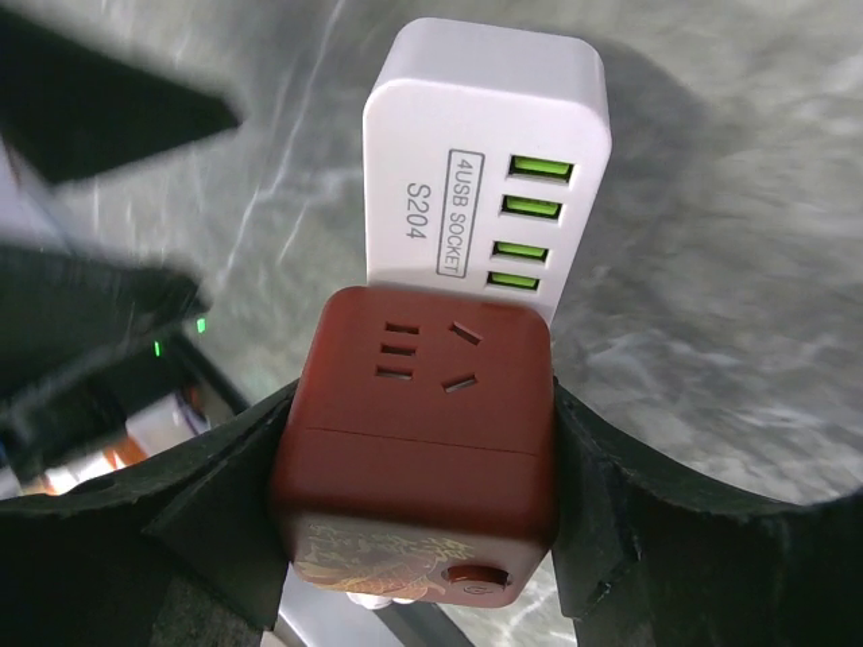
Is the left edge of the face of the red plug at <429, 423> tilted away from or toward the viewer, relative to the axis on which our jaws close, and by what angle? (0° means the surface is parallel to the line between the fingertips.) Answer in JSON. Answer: {"direction": "toward", "degrees": 3}
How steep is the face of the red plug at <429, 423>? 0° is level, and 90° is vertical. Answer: 80°
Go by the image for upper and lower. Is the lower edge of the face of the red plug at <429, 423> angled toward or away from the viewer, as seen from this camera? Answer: toward
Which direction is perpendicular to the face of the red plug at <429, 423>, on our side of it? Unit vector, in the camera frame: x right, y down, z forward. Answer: x=0.03, y=-0.61, z=-0.79
